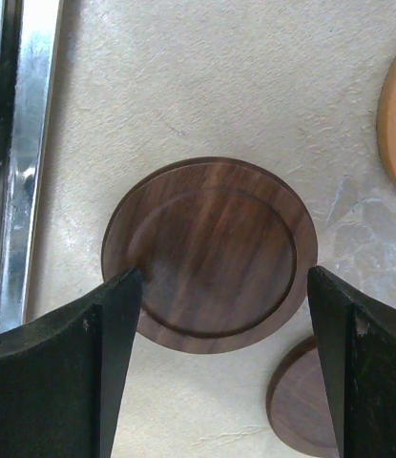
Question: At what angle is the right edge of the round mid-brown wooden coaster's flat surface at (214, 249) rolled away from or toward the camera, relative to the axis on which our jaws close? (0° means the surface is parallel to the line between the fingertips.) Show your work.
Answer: Normal (right, down, forward): x=0.01, y=0.37, z=-0.93
Line between the fingertips: x=1.00, y=-0.01, z=-0.08
Result: Away from the camera by 5°

